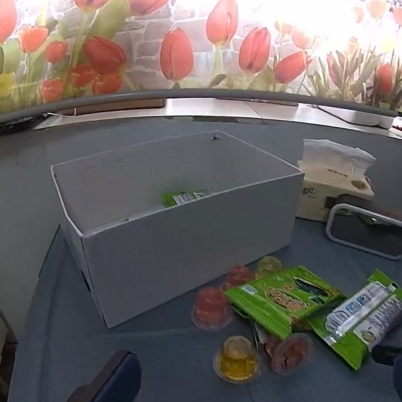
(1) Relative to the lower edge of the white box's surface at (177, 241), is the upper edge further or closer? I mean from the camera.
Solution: Closer
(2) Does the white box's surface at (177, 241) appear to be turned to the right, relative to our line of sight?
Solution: Yes
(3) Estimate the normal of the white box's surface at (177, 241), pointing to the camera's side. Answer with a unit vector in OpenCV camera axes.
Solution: (0.55, 0.41, -0.73)
